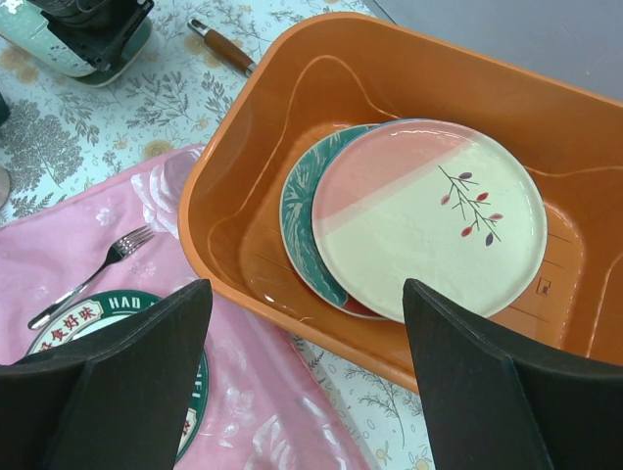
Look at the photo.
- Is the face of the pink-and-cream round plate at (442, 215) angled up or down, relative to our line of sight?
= up
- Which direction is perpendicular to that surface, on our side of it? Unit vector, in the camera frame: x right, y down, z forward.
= (-0.14, -0.35, -0.93)
